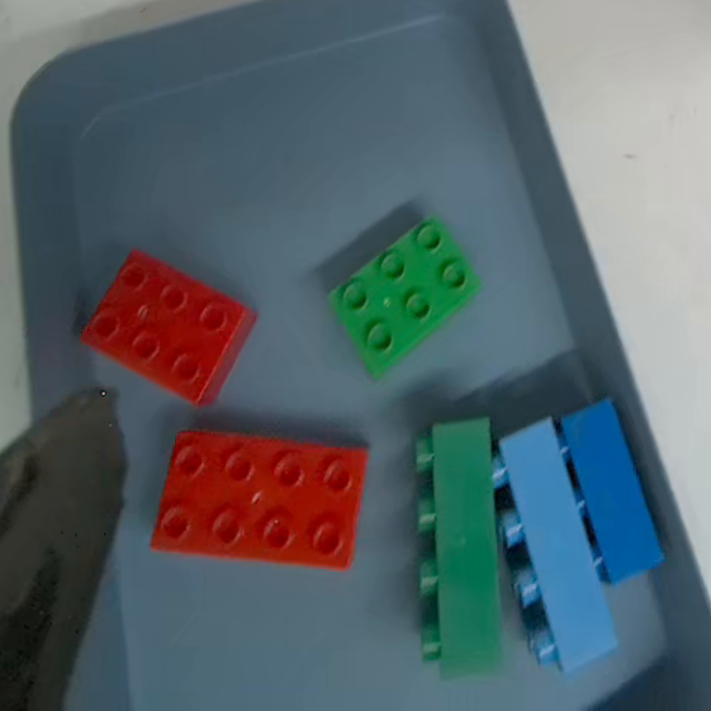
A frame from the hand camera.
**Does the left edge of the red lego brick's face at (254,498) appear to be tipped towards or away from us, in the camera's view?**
away from us

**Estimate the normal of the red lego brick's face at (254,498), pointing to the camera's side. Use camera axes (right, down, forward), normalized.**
x=-0.09, y=-0.07, z=-0.99

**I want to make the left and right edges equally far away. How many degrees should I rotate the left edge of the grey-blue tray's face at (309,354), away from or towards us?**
turn it 6 deg towards us

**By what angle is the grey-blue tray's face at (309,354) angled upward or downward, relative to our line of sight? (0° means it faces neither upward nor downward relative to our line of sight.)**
5 deg upward

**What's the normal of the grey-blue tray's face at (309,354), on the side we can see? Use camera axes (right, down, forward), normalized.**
x=-0.05, y=-0.09, z=-0.99

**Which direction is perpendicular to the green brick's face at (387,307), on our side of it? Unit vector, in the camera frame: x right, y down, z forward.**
x=-0.02, y=-0.12, z=-0.99

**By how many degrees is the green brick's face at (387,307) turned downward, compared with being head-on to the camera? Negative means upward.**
-9

